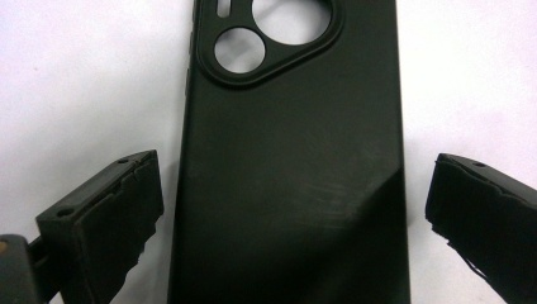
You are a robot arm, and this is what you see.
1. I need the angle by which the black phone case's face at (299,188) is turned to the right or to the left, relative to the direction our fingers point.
to the right by 2°
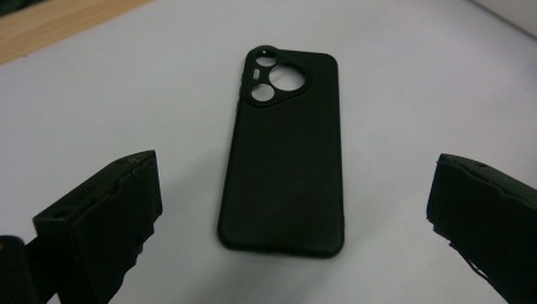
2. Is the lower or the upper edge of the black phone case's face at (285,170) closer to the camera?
the lower edge
